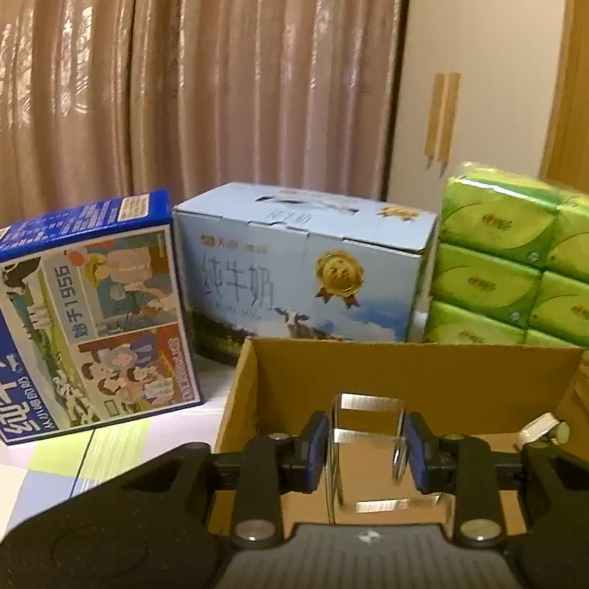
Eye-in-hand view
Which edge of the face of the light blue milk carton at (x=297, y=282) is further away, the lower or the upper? The lower edge.
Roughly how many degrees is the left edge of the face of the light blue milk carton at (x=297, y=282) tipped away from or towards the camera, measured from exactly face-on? 28 deg away from the camera.
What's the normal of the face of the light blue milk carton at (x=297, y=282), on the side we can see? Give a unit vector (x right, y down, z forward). [-0.43, 0.46, -0.78]
